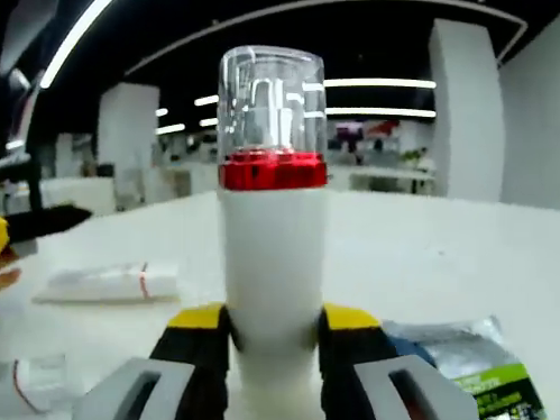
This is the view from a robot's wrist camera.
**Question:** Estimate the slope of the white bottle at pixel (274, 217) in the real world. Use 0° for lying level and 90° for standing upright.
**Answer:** 88 degrees

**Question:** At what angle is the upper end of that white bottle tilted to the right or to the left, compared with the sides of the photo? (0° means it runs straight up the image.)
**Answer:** 1 degree left

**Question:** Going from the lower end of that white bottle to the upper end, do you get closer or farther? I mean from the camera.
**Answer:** Closer

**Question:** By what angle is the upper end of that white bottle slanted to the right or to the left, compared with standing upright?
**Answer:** 0 degrees

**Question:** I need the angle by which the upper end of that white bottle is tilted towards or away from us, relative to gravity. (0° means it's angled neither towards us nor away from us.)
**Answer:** 2 degrees away

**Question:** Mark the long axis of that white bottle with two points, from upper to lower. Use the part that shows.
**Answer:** (272, 46) and (277, 387)

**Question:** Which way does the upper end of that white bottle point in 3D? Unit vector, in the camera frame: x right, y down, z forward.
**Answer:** x=-0.01, y=-0.98, z=-0.18

